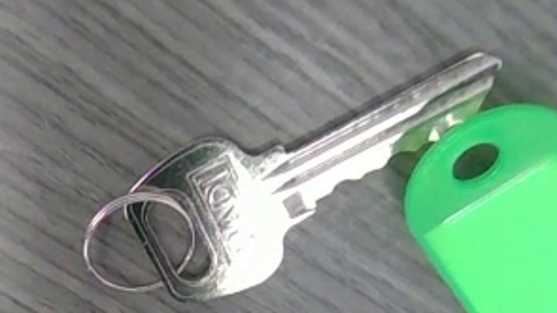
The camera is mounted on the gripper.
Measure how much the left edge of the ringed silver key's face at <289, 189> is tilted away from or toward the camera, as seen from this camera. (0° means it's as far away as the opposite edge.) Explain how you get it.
Normal (right, down, forward): (0.14, 0.25, -0.96)
Result: Toward by 9°
